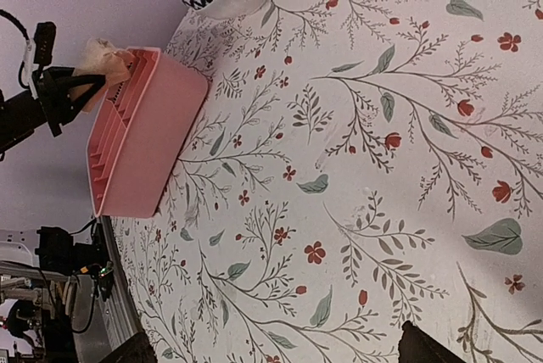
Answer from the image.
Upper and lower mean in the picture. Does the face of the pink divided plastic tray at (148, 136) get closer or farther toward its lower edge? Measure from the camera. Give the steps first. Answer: Normal (right, down, forward): [0.63, 0.43, -0.65]
Result: Farther
